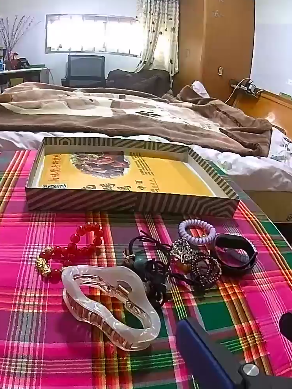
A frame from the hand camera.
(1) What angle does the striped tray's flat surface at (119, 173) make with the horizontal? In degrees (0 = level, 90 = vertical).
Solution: 1 degree.
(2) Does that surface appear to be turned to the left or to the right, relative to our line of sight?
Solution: To the right.
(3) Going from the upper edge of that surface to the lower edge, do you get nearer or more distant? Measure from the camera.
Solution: Nearer.
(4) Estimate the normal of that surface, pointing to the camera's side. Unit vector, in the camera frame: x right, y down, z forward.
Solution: [0.19, -0.85, -0.49]
